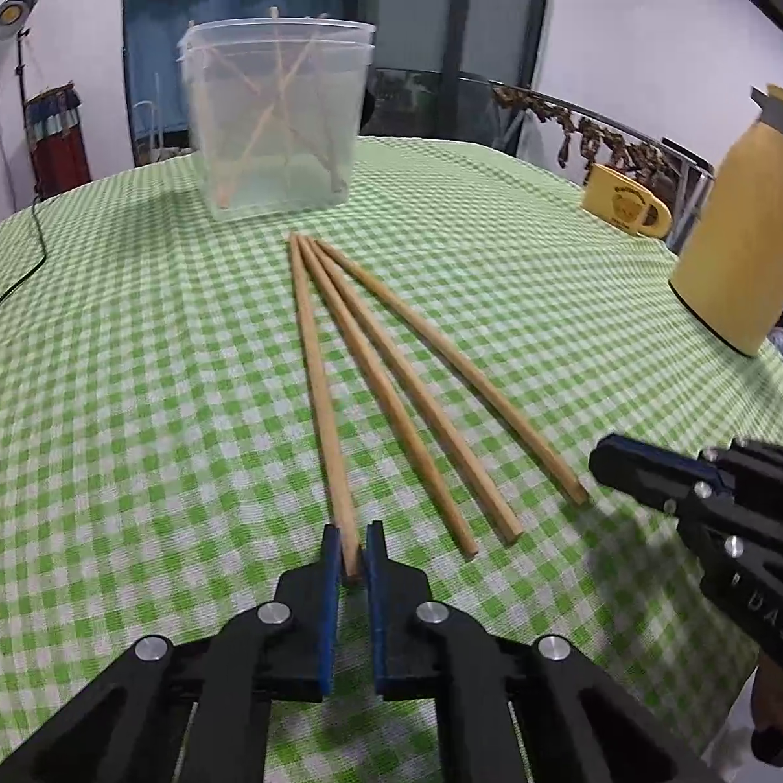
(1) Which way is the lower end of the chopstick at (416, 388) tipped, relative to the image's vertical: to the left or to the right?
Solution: right
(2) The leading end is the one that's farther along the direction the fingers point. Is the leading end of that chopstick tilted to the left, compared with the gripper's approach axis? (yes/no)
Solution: yes
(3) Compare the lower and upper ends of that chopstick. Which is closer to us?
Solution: lower
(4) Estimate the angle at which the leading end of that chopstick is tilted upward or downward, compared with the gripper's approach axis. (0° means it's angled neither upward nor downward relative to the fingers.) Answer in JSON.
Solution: {"direction": "up", "degrees": 39}
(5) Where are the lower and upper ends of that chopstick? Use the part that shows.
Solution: (515, 540) and (308, 244)
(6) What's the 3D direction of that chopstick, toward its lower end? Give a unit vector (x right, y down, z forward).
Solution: x=0.44, y=0.69, z=-0.58
